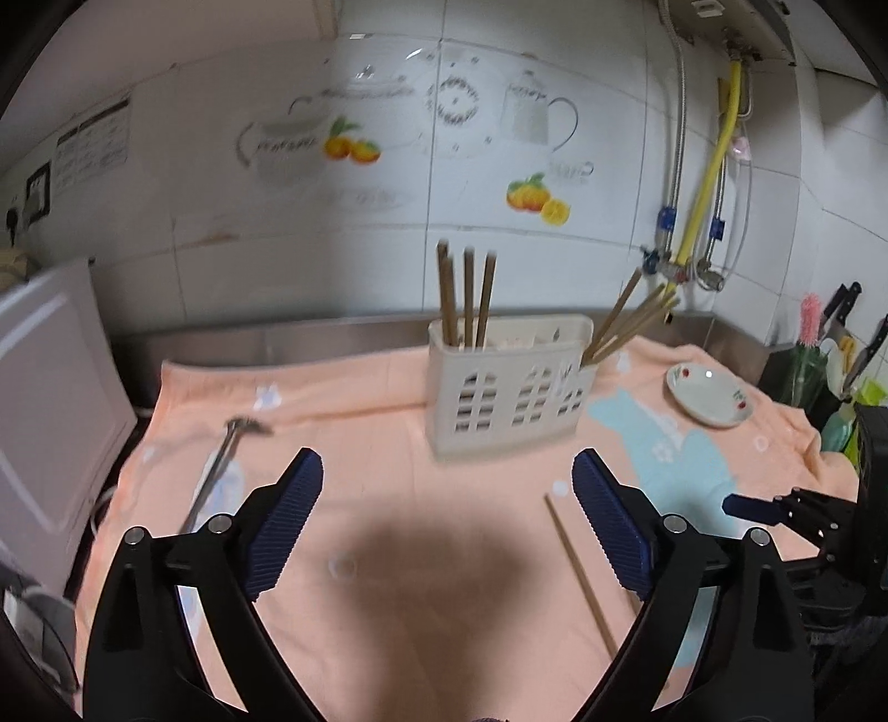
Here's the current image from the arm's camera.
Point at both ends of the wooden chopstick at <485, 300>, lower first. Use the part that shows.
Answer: <478, 349> and <491, 252>
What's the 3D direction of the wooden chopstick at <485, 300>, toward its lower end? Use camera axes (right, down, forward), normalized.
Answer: x=-0.01, y=0.62, z=0.78
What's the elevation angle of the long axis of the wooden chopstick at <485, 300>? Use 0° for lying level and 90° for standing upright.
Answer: 68 deg.
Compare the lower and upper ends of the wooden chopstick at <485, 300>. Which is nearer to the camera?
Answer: Upper.
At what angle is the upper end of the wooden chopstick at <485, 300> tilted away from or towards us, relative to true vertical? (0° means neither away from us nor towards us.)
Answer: 22 deg towards.
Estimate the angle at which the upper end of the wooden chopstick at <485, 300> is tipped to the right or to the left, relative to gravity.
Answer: 0 deg.
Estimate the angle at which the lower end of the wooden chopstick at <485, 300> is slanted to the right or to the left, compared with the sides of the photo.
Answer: 7 deg left.
